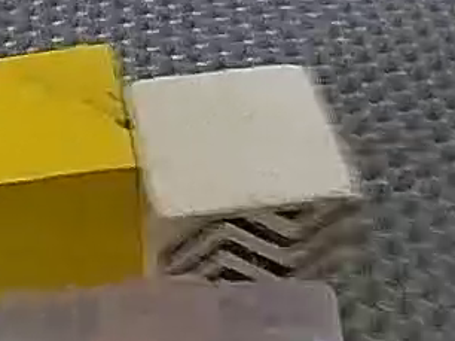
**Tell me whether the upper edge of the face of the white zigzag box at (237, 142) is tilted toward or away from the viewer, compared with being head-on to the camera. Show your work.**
Normal (right, down, forward): x=0.01, y=-0.65, z=-0.76
Result: away from the viewer

